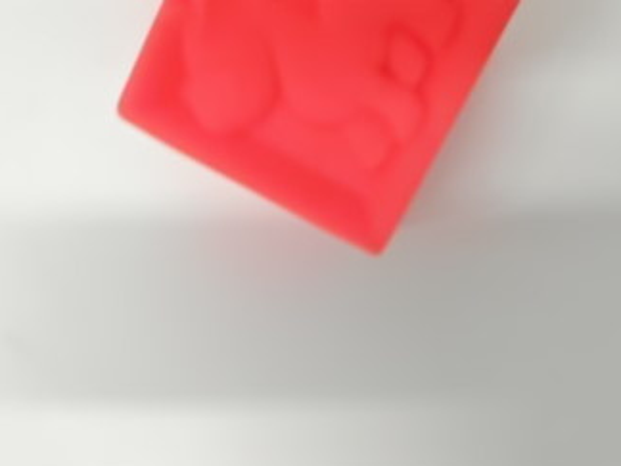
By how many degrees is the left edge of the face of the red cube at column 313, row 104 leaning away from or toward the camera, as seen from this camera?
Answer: 2 degrees toward
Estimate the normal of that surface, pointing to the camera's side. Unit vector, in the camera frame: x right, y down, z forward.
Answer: [0.04, 0.14, -0.99]
